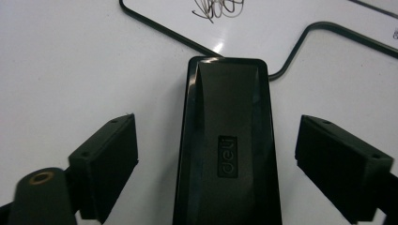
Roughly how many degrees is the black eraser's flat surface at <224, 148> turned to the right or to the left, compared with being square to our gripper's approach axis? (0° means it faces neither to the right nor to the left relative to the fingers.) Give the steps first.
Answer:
Normal (right, down, forward): x=0.01, y=-0.42, z=-0.91
Fingers: x=0.00, y=-0.30, z=0.95
Result: 1 degree to the right.
